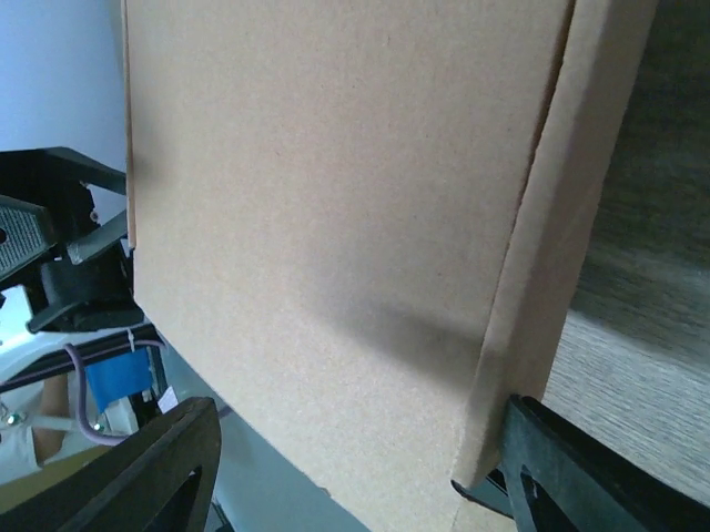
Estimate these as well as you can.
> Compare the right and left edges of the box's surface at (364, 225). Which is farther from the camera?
Left
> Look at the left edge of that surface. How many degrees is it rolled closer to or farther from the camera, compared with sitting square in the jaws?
Farther by 45 degrees
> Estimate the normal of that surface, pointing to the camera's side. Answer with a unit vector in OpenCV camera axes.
(-0.71, 0.11, -0.70)
